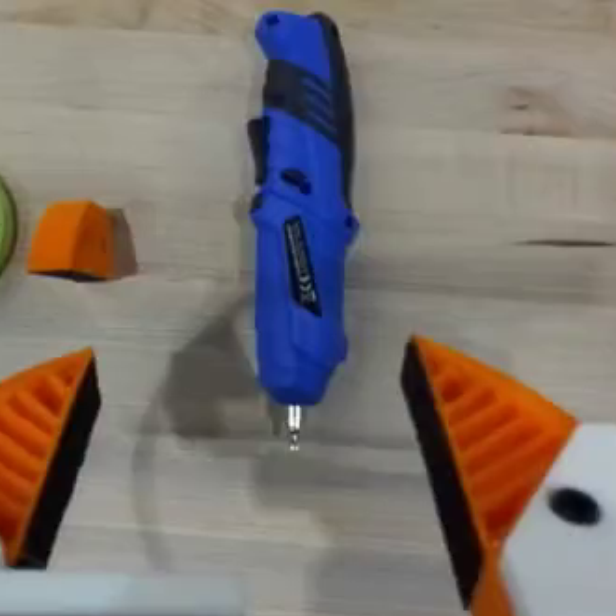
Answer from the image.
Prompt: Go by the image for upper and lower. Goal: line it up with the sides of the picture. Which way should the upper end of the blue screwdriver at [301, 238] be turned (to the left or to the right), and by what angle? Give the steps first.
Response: Ends: upper [305, 10]; lower [298, 449]
Result: turn it 1 degree left

